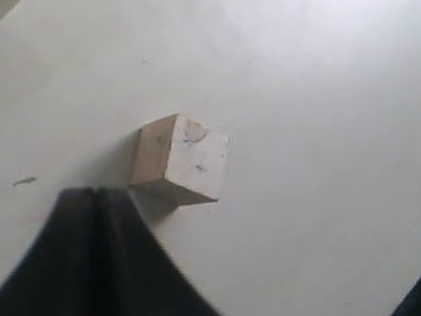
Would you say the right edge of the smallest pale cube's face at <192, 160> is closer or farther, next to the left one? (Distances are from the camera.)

Farther

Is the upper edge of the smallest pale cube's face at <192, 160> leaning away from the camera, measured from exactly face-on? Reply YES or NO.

YES

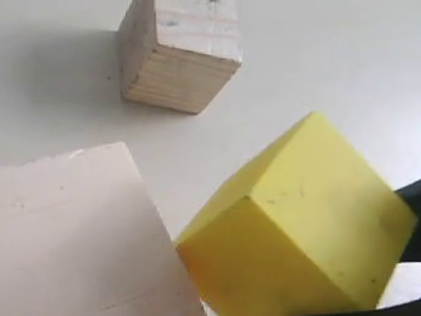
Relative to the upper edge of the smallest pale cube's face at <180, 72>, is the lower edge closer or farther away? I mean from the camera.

Farther away

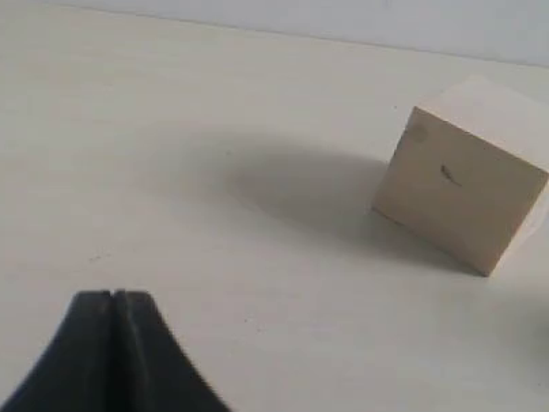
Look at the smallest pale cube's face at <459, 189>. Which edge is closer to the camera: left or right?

Right

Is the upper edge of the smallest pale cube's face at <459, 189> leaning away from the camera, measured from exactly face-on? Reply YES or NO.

NO

